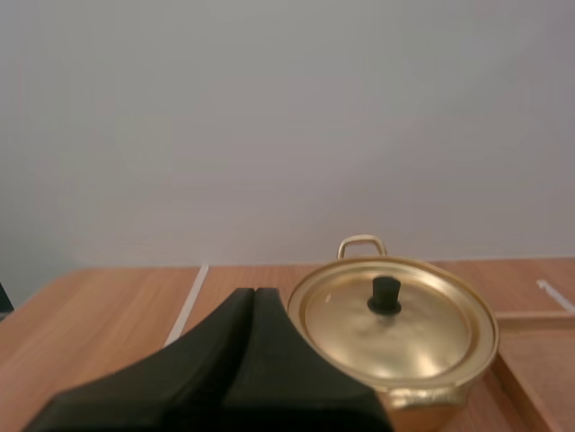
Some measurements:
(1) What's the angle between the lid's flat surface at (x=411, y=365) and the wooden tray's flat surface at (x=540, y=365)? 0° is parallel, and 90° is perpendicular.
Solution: 0 deg.
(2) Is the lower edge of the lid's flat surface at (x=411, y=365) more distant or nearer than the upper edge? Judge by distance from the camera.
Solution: Nearer.
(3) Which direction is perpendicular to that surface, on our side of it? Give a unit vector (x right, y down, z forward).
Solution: x=-0.06, y=-0.92, z=-0.39
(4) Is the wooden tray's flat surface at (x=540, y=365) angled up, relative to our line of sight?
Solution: Yes.
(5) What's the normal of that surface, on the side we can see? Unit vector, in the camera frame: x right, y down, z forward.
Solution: x=-0.06, y=-0.92, z=-0.39
